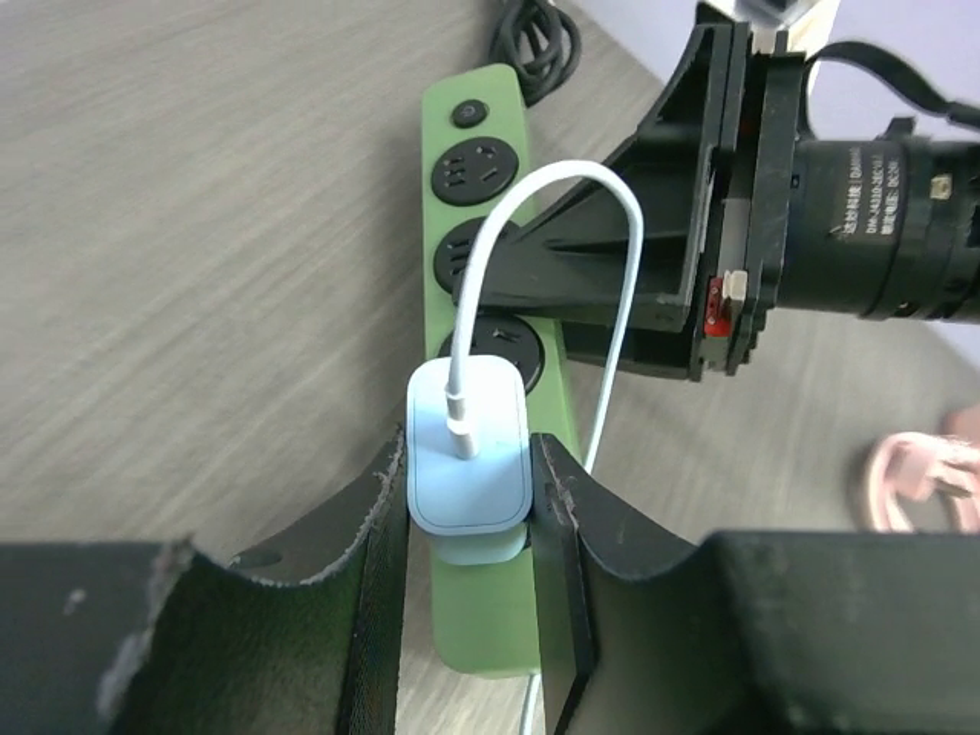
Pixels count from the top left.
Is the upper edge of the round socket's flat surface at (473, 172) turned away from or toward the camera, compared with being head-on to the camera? away
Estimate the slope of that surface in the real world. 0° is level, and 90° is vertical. 38 degrees
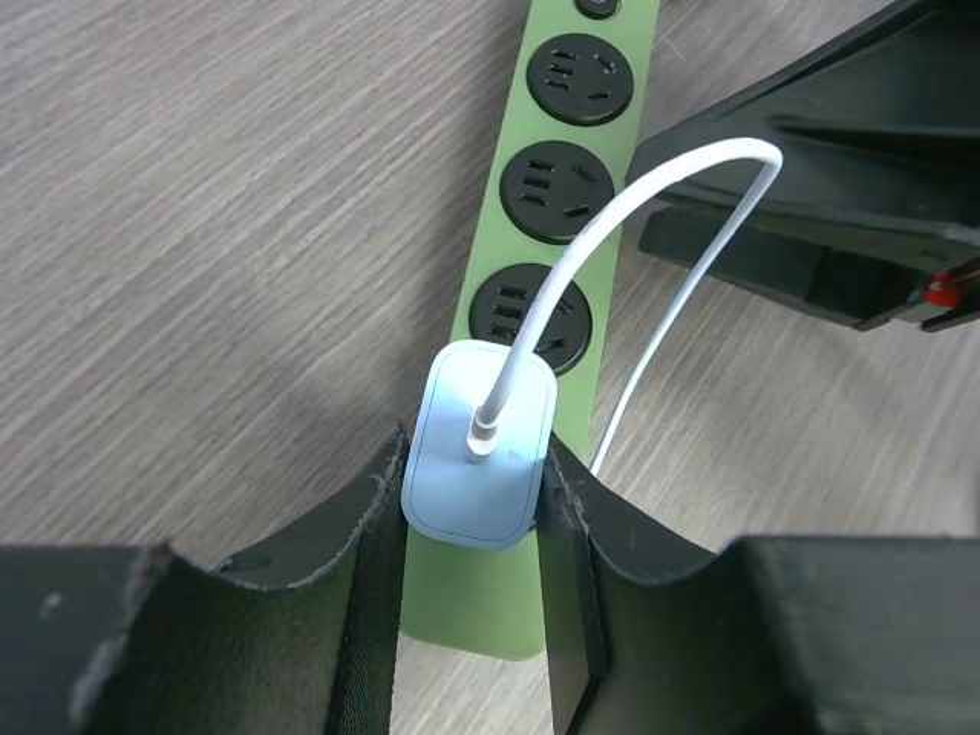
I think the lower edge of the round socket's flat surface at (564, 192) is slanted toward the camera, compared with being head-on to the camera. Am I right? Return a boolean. true
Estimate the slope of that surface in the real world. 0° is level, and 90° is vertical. 13 degrees
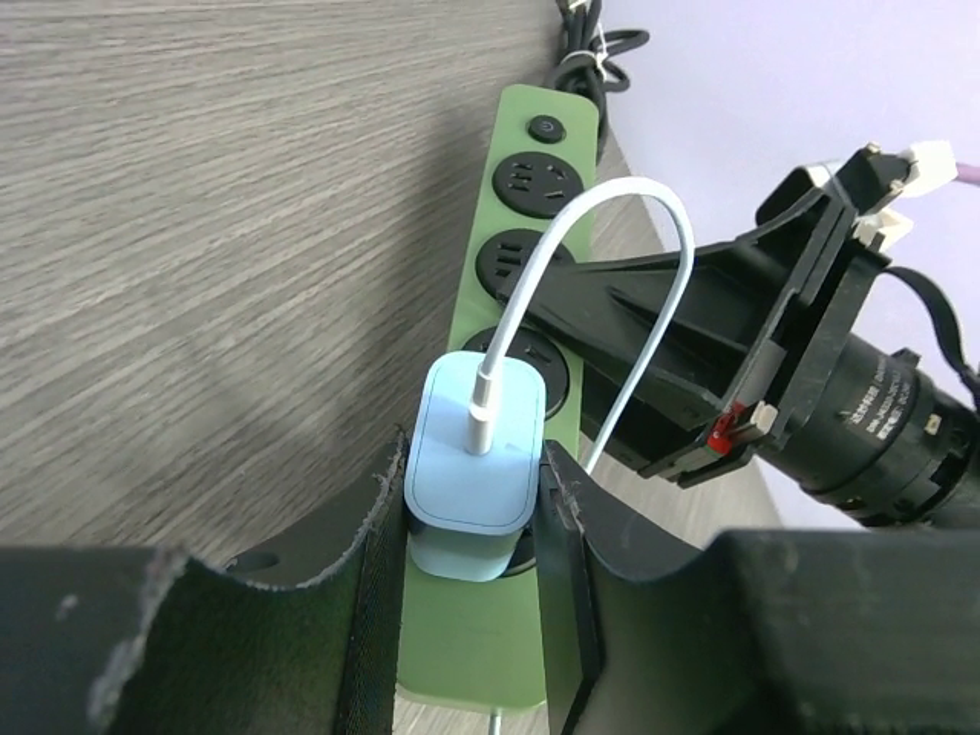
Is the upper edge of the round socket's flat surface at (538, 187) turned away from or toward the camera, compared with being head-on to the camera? away
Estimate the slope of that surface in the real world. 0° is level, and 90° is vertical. 43 degrees
